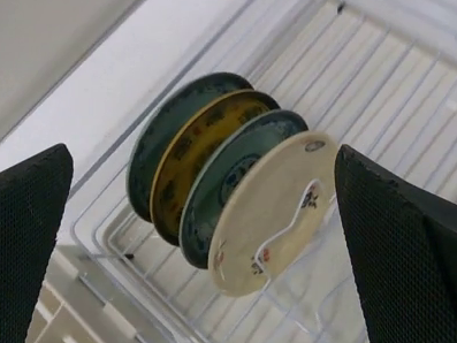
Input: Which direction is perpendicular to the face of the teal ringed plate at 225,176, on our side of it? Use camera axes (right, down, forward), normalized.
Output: [0.65, 0.45, -0.62]
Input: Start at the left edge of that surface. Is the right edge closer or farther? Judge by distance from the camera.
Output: farther
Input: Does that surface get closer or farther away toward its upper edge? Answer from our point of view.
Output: closer
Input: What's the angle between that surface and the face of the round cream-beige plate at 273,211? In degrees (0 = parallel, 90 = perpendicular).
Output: 3°
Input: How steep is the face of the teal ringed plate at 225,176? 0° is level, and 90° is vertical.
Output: 71°
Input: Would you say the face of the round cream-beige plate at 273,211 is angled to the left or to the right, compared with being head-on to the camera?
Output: right
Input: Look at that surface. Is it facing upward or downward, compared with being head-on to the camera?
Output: down
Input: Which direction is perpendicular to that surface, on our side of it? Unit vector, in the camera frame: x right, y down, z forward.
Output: [0.67, 0.48, -0.57]
